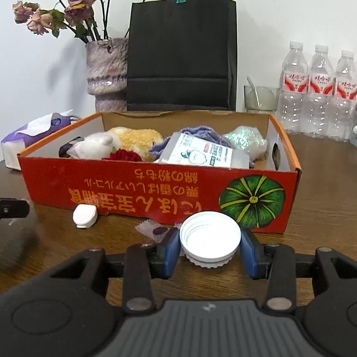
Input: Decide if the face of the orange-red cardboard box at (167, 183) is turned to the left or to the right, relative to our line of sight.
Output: Left.
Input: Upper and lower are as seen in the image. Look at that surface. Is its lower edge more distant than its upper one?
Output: Yes.
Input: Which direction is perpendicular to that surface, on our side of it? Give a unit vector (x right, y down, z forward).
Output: (-0.24, 0.50, -0.83)
